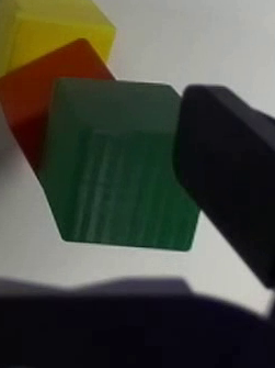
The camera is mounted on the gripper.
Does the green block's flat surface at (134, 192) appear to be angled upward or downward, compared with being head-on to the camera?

Down.

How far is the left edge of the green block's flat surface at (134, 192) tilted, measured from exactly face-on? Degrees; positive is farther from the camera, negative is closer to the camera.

-14

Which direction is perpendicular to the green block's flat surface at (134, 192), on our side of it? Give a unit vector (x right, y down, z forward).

x=0.22, y=0.47, z=-0.85

